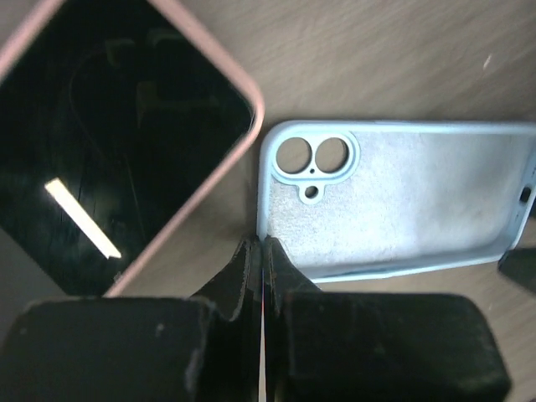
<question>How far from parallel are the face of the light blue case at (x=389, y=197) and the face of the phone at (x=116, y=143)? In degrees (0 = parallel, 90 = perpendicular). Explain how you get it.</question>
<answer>Normal (right, down, forward): x=0.23, y=0.40, z=-0.89
Other normal: x=0.21, y=0.40, z=-0.89
Result: 1 deg</answer>
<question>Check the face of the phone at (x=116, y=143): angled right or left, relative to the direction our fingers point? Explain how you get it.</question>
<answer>Normal (right, down, forward): x=0.21, y=0.40, z=-0.89
Fingers: x=-0.01, y=-0.77, z=0.64
Result: right</answer>
